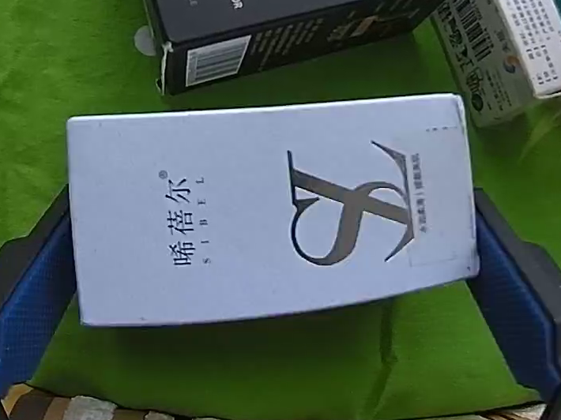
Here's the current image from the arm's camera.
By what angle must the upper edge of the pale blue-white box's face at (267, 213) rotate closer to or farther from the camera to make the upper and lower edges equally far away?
turn it farther from the camera by 2 degrees

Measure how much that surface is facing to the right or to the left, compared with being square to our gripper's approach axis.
right by 8 degrees

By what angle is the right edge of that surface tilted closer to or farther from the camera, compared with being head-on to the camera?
farther by 7 degrees

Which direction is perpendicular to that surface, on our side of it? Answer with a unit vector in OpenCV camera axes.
[0.16, 0.03, -0.99]

